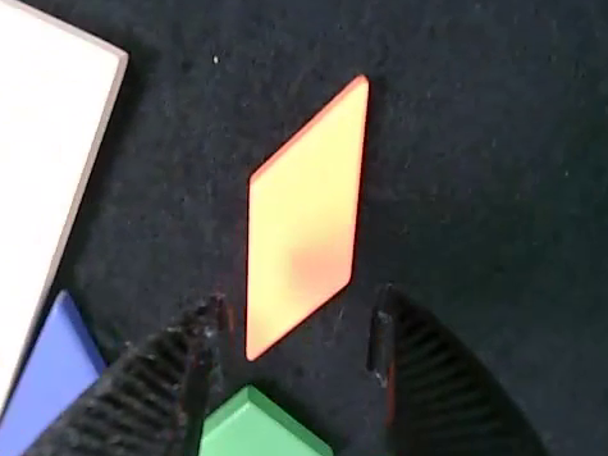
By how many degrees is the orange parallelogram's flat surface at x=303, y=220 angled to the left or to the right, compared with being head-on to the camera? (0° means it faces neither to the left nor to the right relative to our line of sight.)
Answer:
to the right by 2°
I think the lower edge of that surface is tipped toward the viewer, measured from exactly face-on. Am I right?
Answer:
no
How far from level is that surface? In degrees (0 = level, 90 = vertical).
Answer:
2°
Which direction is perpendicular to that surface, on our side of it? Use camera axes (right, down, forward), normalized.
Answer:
(0.03, 0.37, -0.93)
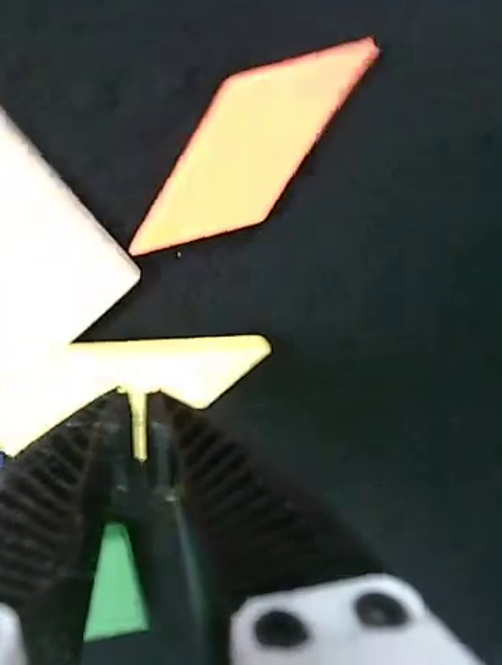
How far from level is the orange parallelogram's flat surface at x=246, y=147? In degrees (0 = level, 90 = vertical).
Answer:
2°
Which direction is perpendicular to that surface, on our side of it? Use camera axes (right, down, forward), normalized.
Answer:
(0.25, 0.31, -0.92)
